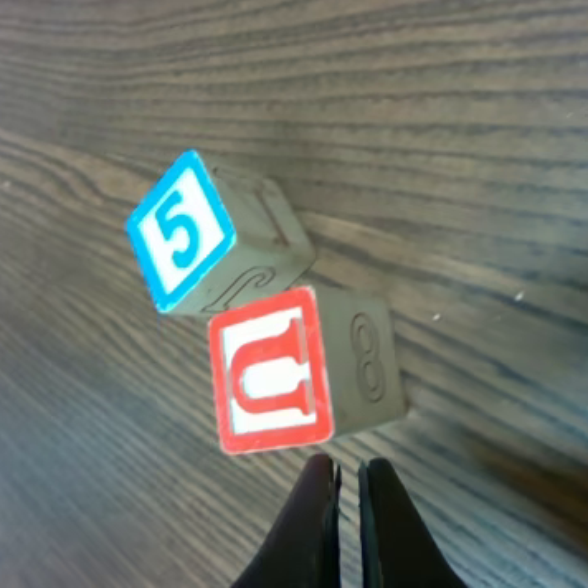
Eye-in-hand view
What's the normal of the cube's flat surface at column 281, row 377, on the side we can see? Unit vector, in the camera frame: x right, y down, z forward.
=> x=-0.62, y=-0.09, z=-0.78
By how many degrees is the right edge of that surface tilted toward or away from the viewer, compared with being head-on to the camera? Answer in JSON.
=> {"direction": "toward", "degrees": 39}
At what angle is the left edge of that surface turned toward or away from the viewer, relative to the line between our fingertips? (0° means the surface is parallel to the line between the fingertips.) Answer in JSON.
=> {"direction": "away", "degrees": 31}
